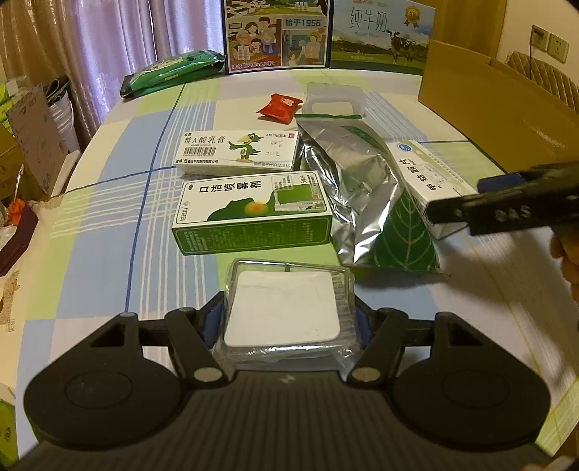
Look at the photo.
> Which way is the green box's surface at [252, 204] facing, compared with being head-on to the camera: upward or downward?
Upward.
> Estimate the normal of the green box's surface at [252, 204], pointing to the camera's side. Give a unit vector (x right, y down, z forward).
(0.01, -0.66, -0.75)
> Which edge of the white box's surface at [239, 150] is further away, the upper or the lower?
The upper edge.
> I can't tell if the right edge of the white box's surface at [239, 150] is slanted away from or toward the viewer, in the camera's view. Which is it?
Toward the viewer.
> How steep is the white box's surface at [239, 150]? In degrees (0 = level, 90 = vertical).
31 degrees.
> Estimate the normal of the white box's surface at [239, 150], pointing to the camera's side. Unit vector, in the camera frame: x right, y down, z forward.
(-0.20, -0.19, -0.96)
